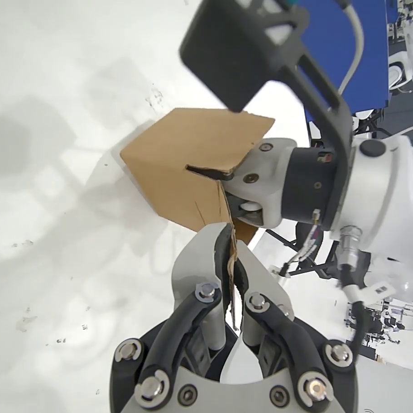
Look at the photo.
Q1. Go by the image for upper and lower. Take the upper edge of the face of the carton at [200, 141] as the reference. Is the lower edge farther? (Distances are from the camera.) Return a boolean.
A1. False

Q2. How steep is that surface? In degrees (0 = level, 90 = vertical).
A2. 74 deg.

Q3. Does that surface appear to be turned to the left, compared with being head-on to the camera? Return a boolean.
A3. True

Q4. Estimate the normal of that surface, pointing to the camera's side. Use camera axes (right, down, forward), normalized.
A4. (-0.29, -0.66, -0.69)

